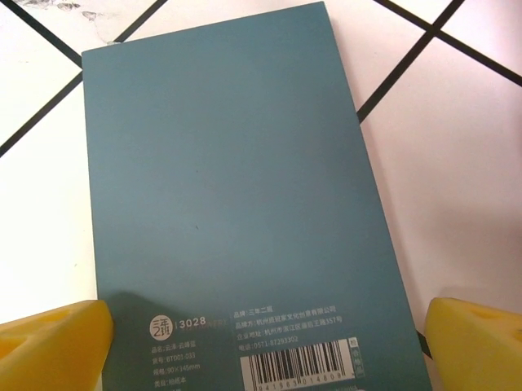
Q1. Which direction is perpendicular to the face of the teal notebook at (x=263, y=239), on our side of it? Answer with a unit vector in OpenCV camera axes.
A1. x=-0.03, y=-0.24, z=-0.97

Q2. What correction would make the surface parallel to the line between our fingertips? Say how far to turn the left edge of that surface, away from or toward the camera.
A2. turn it toward the camera by 1°

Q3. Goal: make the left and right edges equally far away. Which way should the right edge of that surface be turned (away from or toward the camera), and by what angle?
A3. turn it away from the camera by 1°

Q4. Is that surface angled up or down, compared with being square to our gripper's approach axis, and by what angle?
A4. up by 39°

